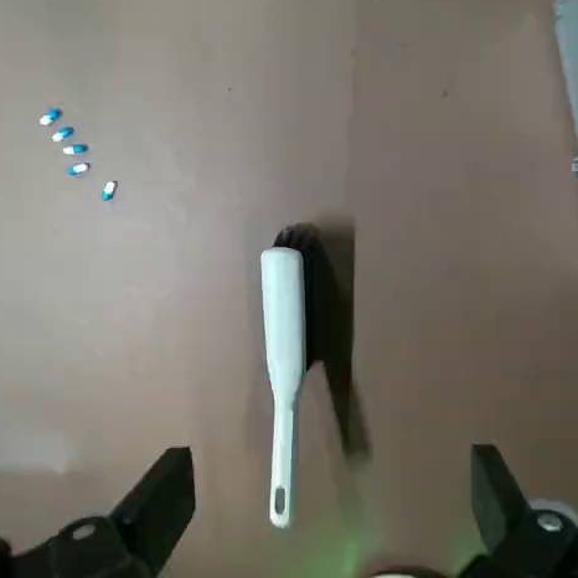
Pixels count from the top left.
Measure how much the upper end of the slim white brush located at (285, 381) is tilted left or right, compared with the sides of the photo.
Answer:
0°
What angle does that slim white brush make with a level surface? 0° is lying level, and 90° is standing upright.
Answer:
9°
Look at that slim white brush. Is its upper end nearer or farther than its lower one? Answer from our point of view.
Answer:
nearer
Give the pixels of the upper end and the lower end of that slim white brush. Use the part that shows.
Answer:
(285, 248) and (285, 527)
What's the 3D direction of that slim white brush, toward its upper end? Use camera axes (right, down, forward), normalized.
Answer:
x=0.00, y=-0.98, z=-0.20
